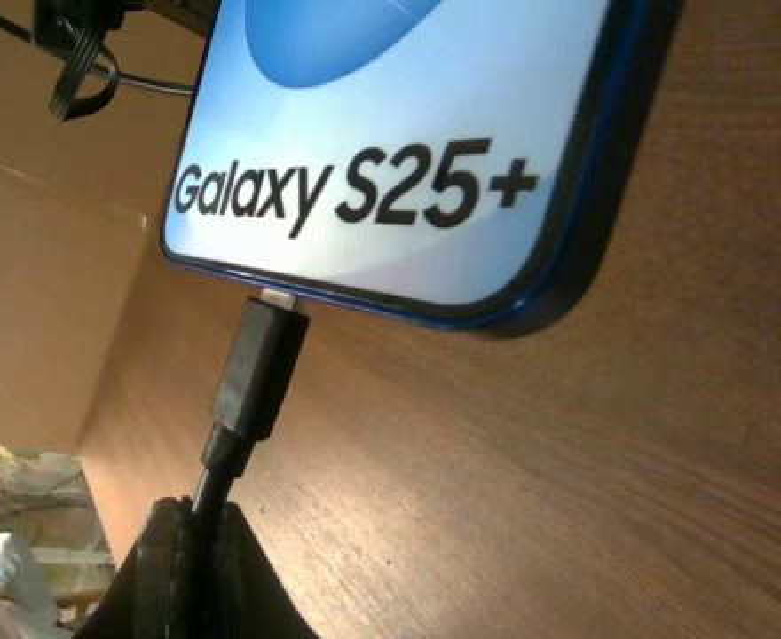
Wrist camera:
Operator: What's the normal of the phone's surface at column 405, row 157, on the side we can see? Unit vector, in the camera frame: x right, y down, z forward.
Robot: [-0.59, -0.21, -0.78]
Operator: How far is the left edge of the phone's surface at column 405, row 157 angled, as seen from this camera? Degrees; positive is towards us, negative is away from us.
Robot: -40
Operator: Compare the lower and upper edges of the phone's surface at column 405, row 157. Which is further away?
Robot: The upper edge
